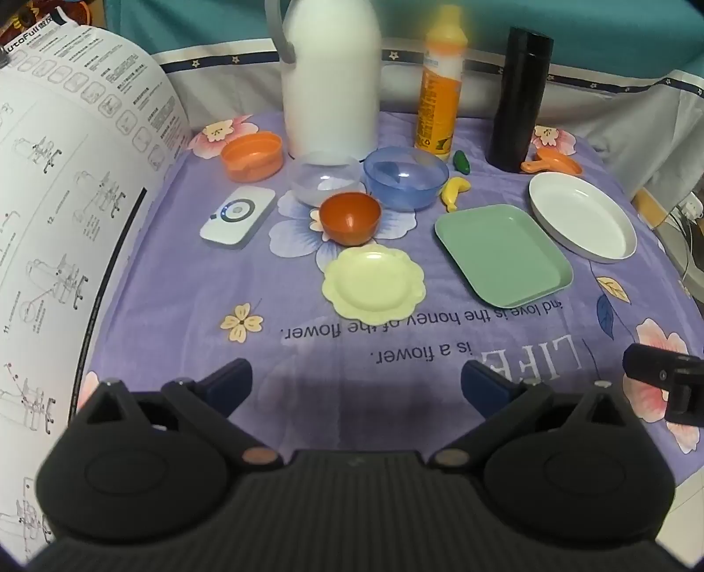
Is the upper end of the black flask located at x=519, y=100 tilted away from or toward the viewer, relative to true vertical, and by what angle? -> 2 degrees away from the viewer.
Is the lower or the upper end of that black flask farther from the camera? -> The lower end.
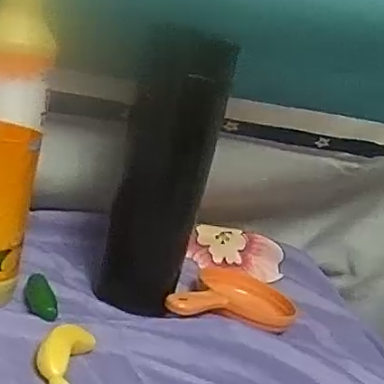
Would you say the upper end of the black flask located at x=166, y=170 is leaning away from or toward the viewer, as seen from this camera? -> Toward the viewer.
